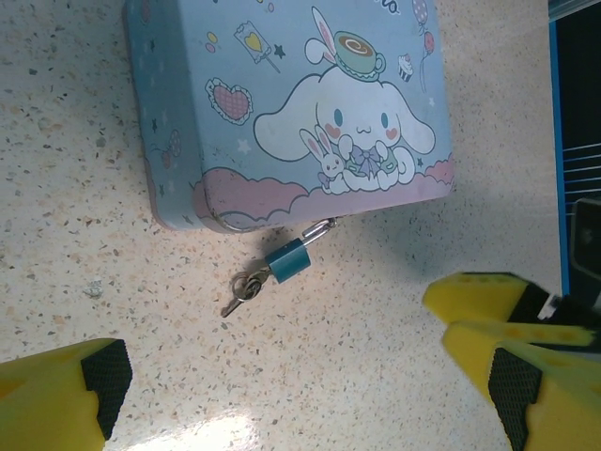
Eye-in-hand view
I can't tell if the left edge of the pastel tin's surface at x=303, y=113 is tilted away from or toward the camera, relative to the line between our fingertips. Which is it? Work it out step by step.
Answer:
Normal (right, down, forward): (0.62, -0.03, -0.79)
Line between the fingertips: (1.00, 0.00, -0.02)
Result: Toward the camera.
